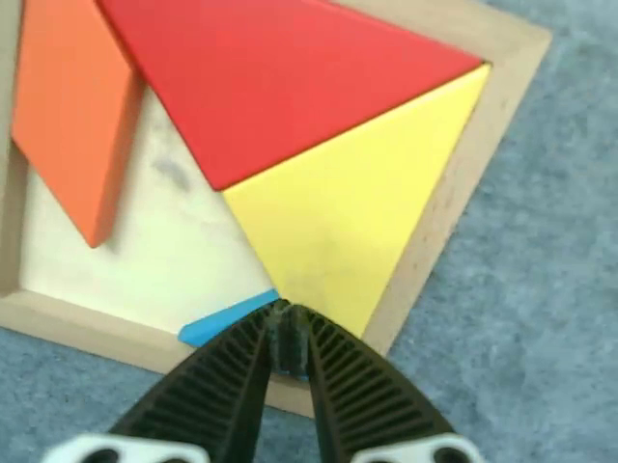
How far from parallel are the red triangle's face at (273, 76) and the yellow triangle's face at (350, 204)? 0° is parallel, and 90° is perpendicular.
2 deg
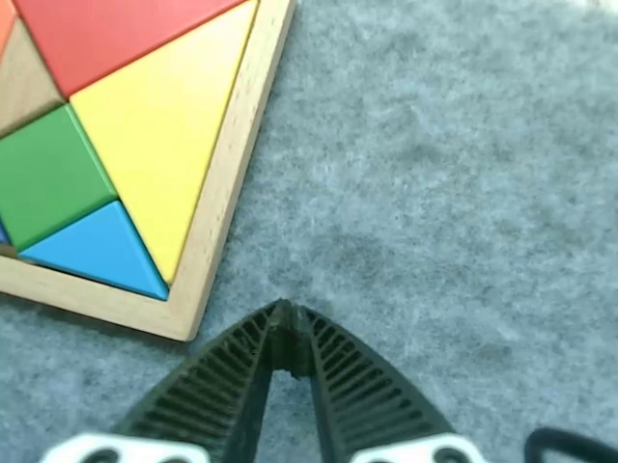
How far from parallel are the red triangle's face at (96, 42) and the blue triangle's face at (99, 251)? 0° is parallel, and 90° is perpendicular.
2 deg
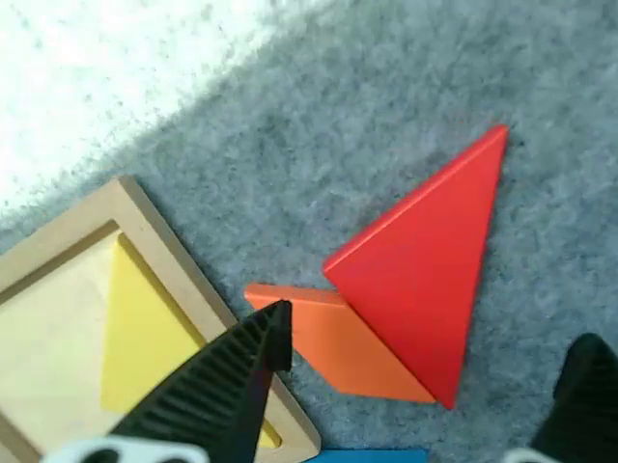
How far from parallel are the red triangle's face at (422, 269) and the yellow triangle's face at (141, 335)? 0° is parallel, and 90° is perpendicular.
1 deg
